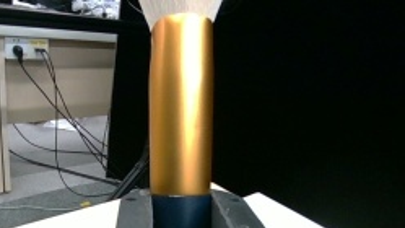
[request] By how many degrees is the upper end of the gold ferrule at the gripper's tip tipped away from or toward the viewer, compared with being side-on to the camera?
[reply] away by 5 degrees
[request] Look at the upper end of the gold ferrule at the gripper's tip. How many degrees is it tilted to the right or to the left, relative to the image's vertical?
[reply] right by 1 degree
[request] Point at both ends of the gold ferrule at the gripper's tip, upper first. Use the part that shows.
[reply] (x=183, y=13) and (x=180, y=195)
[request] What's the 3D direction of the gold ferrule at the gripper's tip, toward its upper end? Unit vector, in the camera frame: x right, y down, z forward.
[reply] [0.01, -1.00, 0.08]
